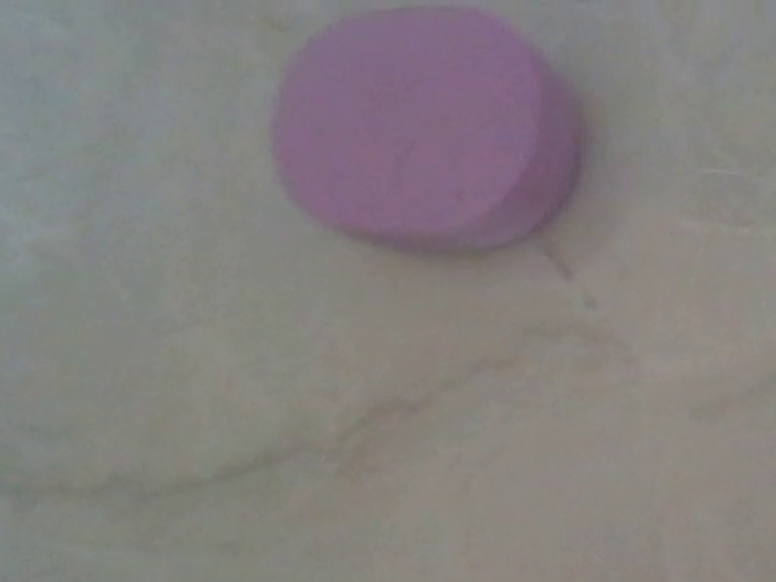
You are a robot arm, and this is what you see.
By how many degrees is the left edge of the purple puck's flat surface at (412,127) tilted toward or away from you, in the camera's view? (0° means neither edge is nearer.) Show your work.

Normal (right, down, forward): x=-0.55, y=-0.12, z=-0.82
Result: 33 deg away

